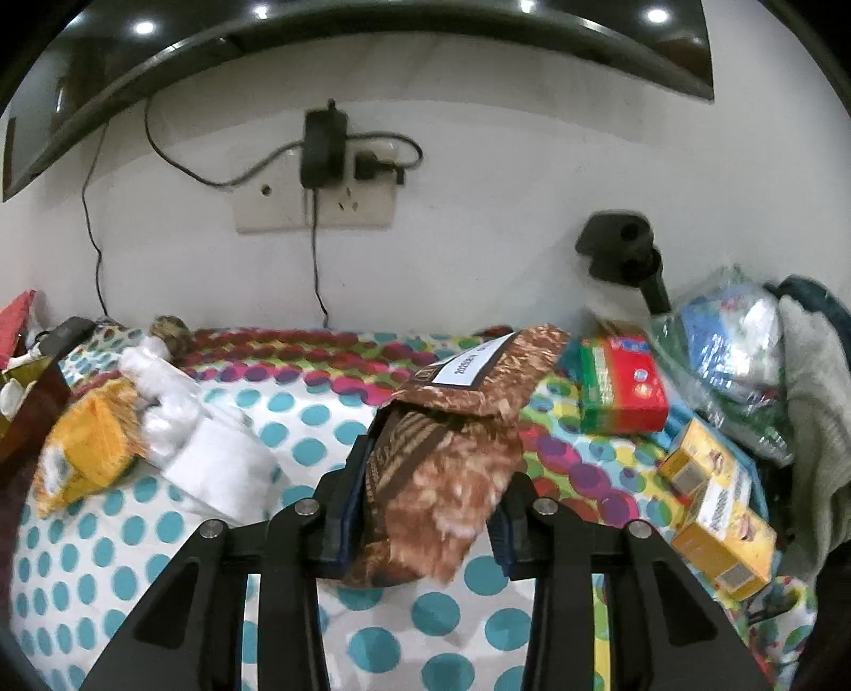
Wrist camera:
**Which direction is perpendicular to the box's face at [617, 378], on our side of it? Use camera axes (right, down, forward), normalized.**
(-0.20, -0.85, -0.49)

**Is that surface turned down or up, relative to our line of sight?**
up

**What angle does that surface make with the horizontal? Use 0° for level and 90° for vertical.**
15 deg

